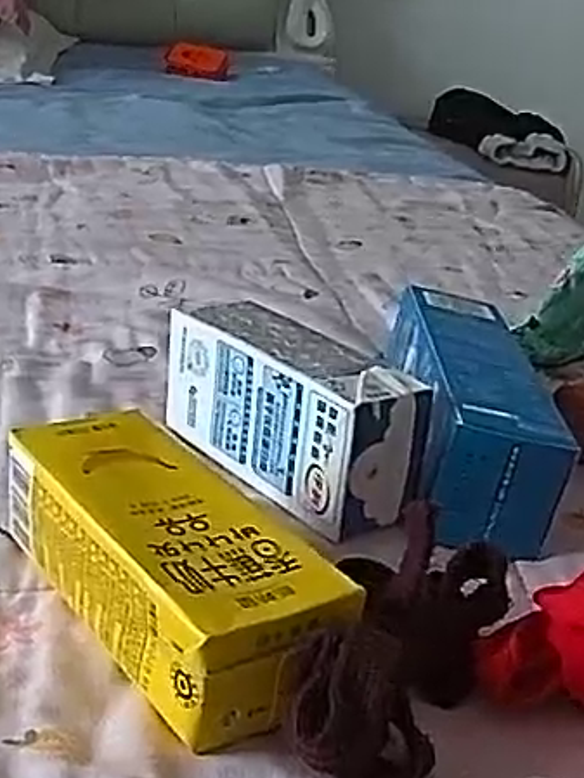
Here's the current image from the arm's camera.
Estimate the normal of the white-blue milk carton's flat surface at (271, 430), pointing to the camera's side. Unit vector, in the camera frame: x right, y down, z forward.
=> x=-0.79, y=0.14, z=-0.60
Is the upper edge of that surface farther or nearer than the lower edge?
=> Nearer.
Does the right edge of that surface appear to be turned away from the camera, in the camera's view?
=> Nope.
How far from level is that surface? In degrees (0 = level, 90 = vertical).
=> 89°.
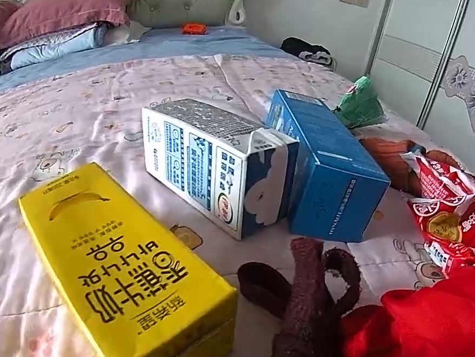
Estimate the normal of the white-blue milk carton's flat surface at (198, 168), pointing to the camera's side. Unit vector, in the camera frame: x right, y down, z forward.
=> x=-0.77, y=0.26, z=-0.58
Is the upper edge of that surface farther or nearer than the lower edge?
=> Nearer.
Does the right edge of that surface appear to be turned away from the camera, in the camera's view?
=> Nope.
